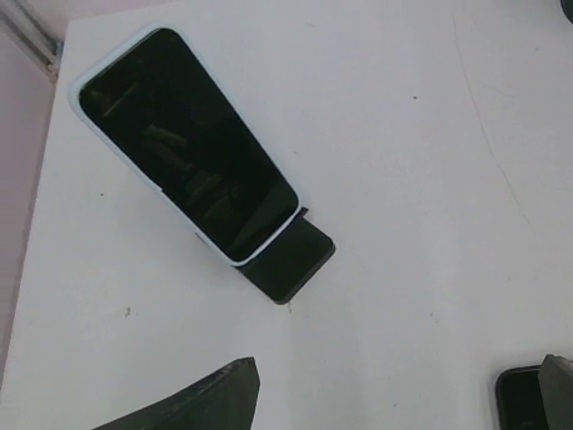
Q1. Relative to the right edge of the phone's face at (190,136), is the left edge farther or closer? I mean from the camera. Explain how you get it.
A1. Normal (right, down, forward): (0.48, 0.26, -0.84)
Result: closer

